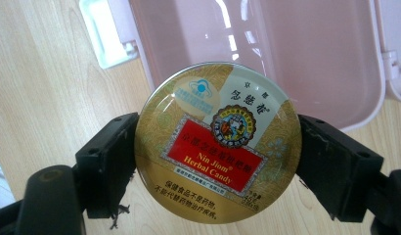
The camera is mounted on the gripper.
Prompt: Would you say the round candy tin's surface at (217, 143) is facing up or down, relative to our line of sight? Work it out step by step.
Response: Normal (right, down, forward): (0.03, 0.18, -0.98)
Result: Down

